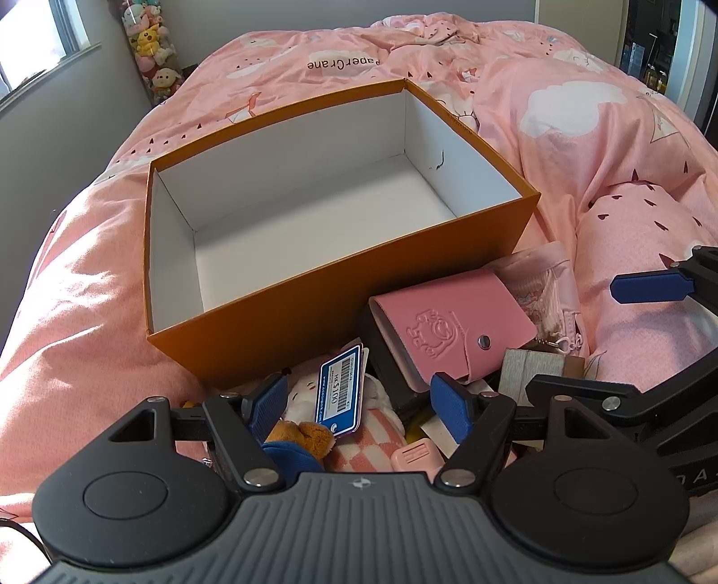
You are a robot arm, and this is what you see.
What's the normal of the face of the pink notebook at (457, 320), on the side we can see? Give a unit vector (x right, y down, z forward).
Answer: (0.13, -0.60, -0.79)
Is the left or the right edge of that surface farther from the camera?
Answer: The right edge.
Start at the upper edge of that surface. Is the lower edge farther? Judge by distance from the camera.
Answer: No.
